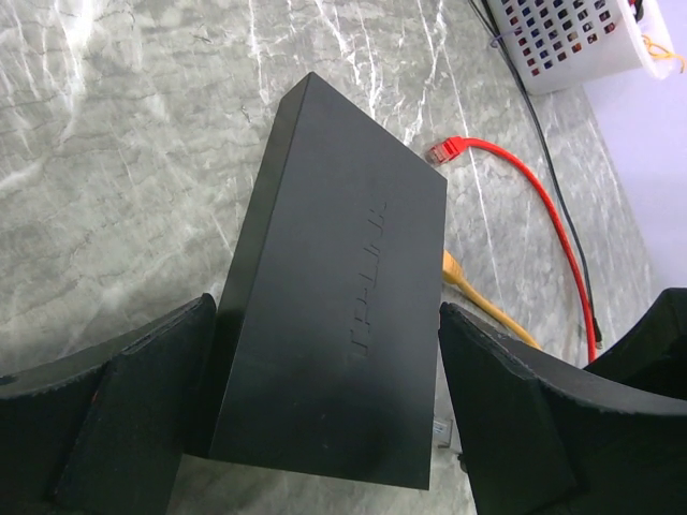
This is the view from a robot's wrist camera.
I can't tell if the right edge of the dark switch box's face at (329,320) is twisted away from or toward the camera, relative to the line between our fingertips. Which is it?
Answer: Away
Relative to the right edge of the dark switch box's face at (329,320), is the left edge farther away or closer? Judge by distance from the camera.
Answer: Closer
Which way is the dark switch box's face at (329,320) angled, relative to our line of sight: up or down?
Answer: Up
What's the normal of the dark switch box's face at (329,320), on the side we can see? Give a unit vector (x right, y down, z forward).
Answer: [0.65, -0.23, -0.72]
